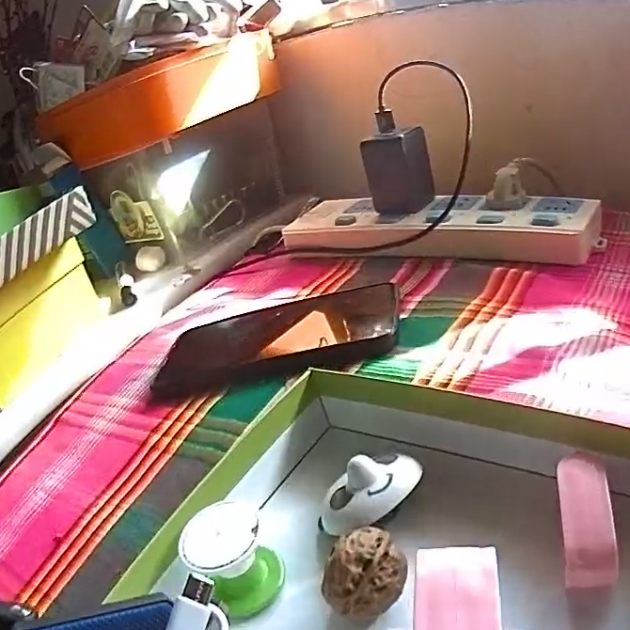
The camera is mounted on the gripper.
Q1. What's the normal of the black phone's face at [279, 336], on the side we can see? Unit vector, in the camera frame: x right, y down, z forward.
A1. [-0.28, -0.86, -0.43]

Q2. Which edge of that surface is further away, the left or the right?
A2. Left.

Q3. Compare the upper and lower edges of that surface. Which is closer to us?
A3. Lower.

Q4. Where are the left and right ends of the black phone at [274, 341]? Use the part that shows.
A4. [148, 377] and [402, 311]

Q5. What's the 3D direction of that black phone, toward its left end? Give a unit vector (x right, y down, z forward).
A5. [-0.96, 0.22, 0.19]

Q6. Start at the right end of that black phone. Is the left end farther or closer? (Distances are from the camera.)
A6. Farther.

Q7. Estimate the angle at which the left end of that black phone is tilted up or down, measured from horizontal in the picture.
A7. Down by 15°.

